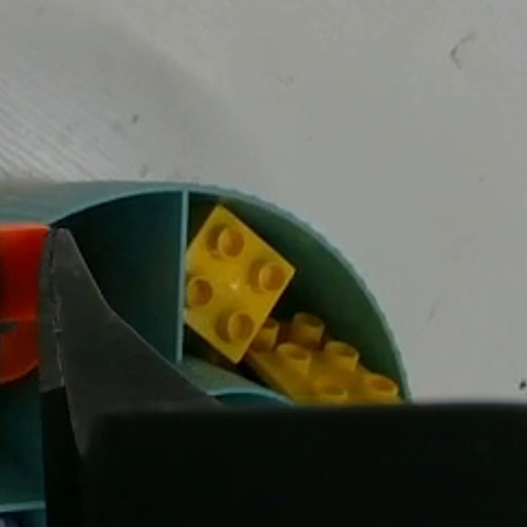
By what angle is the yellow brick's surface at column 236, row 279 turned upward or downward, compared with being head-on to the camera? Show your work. Normal (right, down, forward): [0.56, 0.10, -0.82]
Result: 8 degrees down
